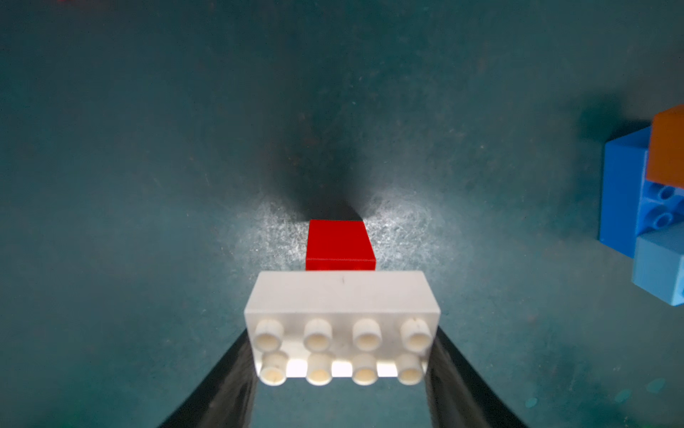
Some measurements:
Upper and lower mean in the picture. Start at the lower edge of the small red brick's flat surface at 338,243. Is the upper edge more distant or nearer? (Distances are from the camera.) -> More distant.
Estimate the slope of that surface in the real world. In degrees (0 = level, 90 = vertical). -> 90 degrees.
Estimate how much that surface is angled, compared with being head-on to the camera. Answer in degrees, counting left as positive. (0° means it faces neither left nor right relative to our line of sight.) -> -5
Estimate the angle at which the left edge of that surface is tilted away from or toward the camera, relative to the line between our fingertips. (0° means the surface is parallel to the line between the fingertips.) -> 3 degrees toward the camera.
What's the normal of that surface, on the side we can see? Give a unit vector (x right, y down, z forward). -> (0.05, -0.92, -0.40)
